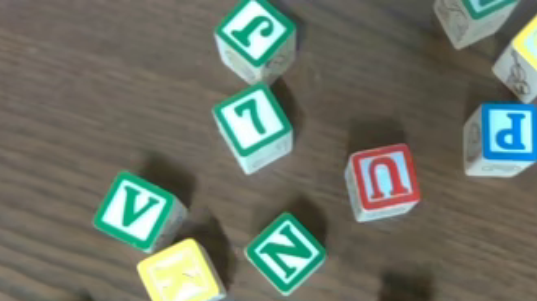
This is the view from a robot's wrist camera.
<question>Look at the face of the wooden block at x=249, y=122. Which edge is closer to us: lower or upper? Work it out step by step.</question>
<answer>Normal (right, down, forward): [-0.05, -0.30, -0.95]
Result: Lower.</answer>
